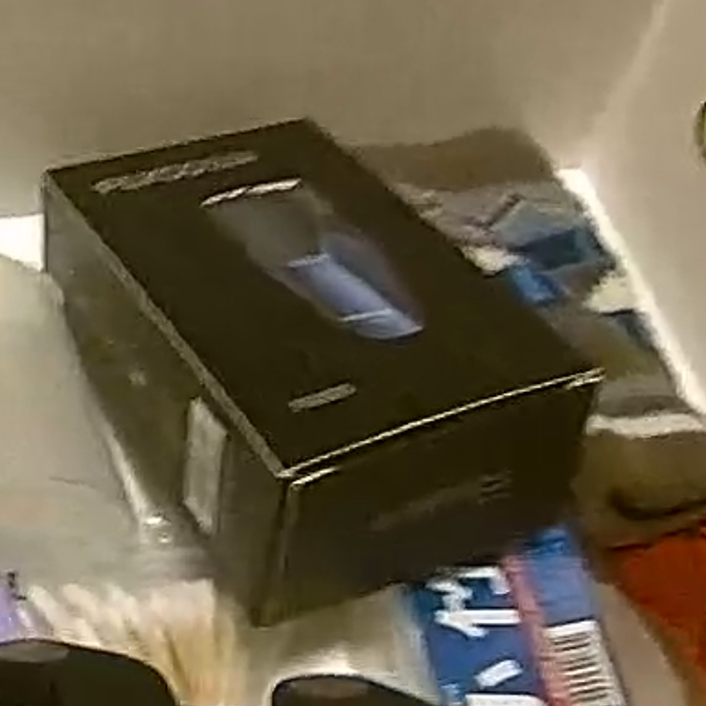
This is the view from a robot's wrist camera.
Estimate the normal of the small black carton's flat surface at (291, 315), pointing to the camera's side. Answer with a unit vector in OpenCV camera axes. [0.11, -0.80, -0.59]
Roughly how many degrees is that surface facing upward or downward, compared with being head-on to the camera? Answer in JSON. {"direction": "up", "degrees": 55}
